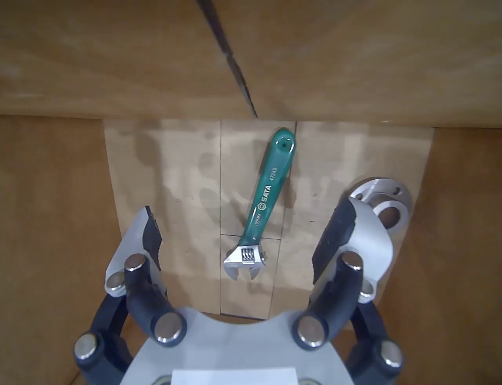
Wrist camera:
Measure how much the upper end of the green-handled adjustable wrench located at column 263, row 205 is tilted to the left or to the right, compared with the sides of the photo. 19 deg right
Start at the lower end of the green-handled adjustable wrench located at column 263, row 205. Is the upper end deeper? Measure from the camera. nope
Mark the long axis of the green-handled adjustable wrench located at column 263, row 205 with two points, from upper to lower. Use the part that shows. column 288, row 129 and column 237, row 280
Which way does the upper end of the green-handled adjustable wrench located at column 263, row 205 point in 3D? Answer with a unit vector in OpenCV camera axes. x=0.28, y=-0.92, z=-0.26
